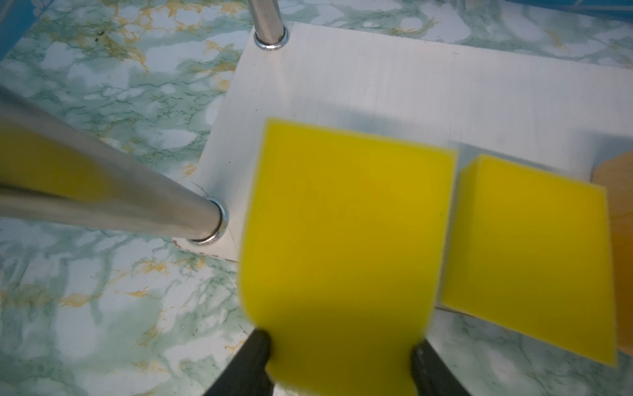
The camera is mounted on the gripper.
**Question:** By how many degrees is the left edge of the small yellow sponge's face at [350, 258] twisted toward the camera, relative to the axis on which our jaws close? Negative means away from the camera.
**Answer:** -6

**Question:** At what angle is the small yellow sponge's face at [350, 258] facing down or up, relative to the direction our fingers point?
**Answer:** Up by 31°

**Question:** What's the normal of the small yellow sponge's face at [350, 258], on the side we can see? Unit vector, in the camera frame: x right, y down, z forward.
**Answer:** x=-0.18, y=-0.05, z=-0.98

